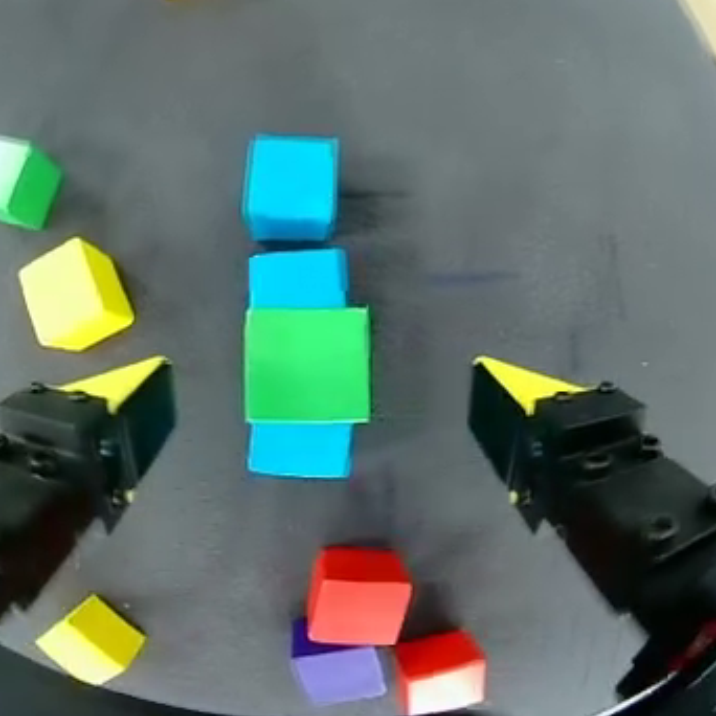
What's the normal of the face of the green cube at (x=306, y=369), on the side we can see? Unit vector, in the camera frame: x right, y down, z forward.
(0.11, 0.02, -0.99)
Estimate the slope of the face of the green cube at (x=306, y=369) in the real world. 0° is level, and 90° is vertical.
2 degrees
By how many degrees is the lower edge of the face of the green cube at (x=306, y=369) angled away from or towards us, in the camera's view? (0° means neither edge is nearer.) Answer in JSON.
{"direction": "away", "degrees": 3}
